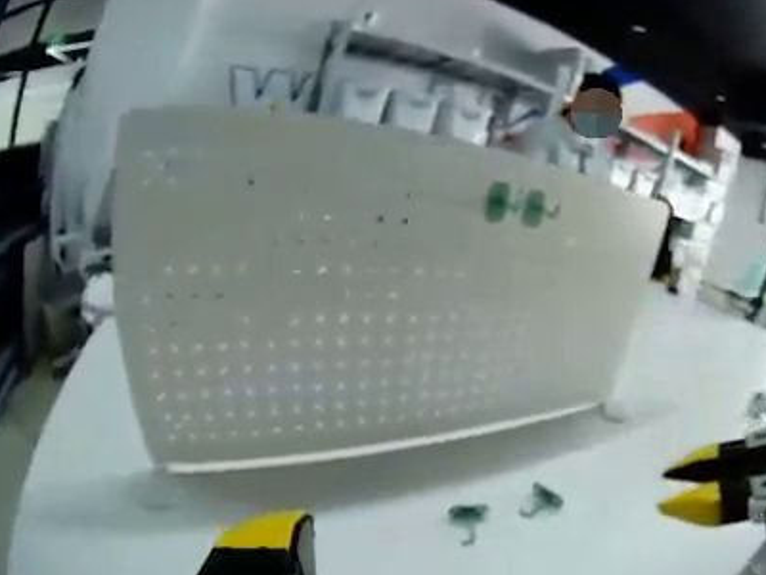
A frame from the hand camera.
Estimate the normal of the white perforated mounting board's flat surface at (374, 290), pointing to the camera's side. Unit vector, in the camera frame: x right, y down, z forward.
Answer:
[0.29, 0.32, -0.90]
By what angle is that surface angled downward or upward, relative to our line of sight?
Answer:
Down by 20 deg.
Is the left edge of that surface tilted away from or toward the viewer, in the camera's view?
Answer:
Toward.
